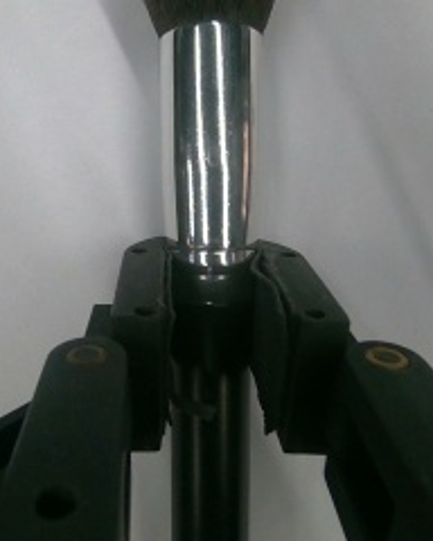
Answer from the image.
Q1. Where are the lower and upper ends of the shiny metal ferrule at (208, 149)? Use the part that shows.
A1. (213, 265) and (203, 22)

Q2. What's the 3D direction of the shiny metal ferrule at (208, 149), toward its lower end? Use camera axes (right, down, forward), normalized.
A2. x=0.04, y=0.99, z=0.14

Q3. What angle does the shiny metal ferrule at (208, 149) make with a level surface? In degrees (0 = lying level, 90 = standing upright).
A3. 2 degrees

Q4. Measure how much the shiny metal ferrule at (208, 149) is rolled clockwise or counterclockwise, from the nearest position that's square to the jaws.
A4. CCW by 3 degrees

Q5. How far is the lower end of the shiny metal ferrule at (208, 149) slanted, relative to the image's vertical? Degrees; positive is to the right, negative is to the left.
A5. 2

